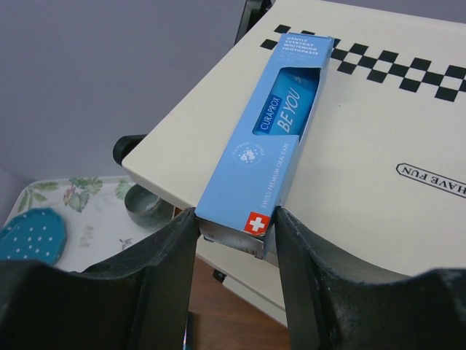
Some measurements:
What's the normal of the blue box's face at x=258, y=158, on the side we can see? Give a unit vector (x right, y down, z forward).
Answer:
(-0.09, -0.56, -0.82)
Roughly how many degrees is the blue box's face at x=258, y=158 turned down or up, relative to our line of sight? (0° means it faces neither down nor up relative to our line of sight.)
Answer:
38° up
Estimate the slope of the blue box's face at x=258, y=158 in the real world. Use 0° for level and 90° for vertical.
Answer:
3°
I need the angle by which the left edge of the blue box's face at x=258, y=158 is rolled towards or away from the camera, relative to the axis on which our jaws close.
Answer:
4° away
